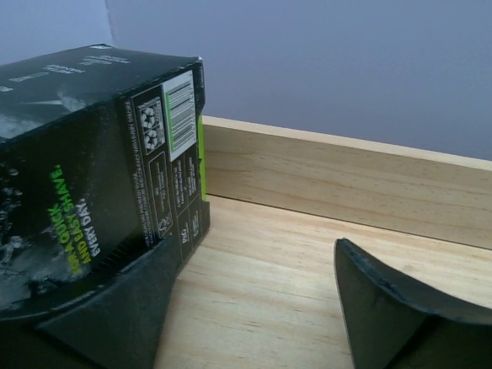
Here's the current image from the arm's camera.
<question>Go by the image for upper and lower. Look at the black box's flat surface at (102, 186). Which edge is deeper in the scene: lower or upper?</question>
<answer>Lower.</answer>
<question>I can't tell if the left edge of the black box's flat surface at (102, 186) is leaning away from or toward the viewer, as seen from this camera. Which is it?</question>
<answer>Toward.</answer>
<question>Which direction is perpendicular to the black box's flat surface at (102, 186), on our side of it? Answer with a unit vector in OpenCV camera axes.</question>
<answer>(0.94, 0.20, -0.28)</answer>
